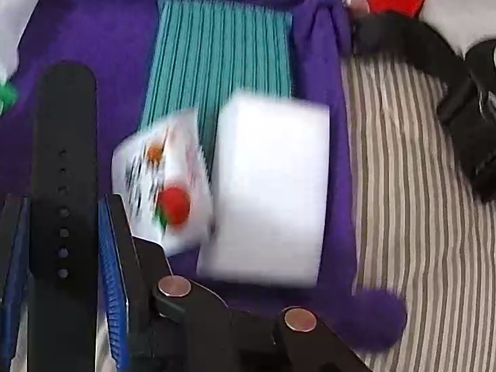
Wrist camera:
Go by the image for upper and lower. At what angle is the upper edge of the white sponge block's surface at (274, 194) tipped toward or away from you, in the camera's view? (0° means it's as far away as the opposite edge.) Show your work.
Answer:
Normal (right, down, forward): [0.29, -0.14, -0.95]
Result: 8° away from me.
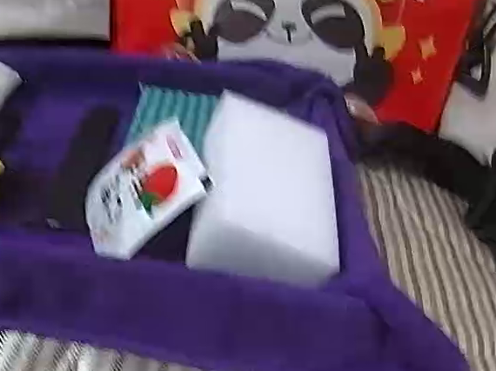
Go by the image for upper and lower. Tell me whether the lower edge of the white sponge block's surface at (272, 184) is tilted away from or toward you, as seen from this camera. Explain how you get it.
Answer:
Normal (right, down, forward): [0.31, -0.67, -0.68]
Result: Toward me.
